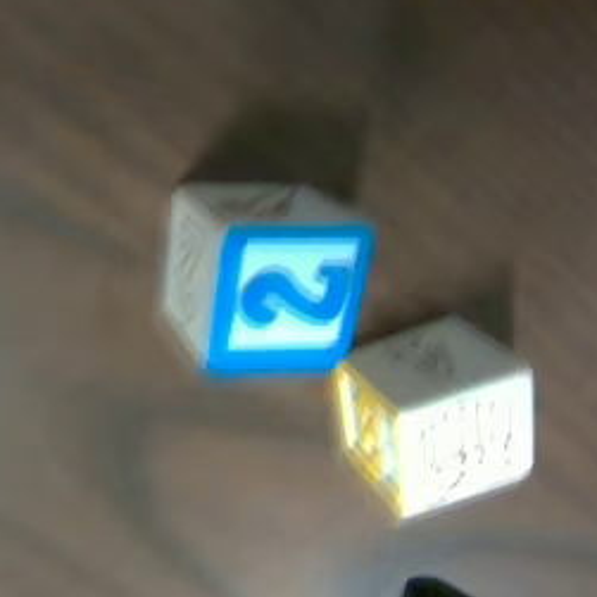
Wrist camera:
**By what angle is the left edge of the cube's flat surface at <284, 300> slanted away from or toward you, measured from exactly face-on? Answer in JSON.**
{"direction": "toward", "degrees": 27}

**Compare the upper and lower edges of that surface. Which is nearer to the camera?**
Upper

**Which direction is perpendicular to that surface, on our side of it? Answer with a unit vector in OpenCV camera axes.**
(0.43, 0.37, -0.82)

